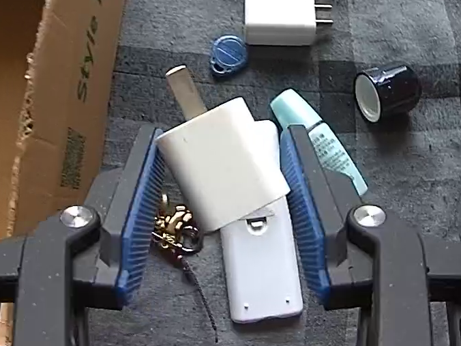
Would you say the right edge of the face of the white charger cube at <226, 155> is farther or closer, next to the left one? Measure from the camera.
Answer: closer
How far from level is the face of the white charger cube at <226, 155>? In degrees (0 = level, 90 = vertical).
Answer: 18 deg
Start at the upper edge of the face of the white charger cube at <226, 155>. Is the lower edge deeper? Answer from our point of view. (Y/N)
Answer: N
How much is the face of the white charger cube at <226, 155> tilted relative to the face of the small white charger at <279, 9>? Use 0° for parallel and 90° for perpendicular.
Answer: 16 deg
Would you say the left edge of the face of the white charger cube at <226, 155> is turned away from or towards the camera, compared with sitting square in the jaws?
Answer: away from the camera
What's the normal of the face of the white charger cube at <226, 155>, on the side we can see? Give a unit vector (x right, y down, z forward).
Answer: [-0.26, -0.15, -0.95]
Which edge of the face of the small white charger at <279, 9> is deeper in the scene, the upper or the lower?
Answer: the upper edge
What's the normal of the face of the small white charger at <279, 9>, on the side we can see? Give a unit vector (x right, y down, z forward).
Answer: [0.01, -0.15, -0.99]
